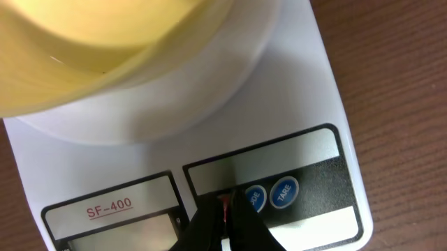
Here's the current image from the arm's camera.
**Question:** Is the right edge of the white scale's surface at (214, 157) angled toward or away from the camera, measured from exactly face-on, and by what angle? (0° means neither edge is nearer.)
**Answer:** toward the camera by 6 deg

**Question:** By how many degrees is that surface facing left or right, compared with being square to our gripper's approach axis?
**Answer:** left by 4 deg

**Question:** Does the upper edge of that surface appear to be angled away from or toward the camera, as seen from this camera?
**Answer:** toward the camera

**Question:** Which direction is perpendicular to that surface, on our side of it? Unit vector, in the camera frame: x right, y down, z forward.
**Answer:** [-0.07, 0.09, -0.99]

